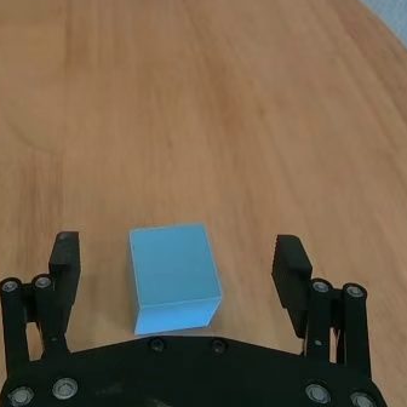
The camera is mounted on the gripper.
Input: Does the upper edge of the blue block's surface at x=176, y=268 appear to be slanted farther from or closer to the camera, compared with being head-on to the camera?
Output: Farther from the camera.
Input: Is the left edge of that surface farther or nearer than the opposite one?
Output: Nearer.
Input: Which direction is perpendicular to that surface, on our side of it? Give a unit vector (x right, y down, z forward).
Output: x=0.17, y=-0.53, z=-0.83
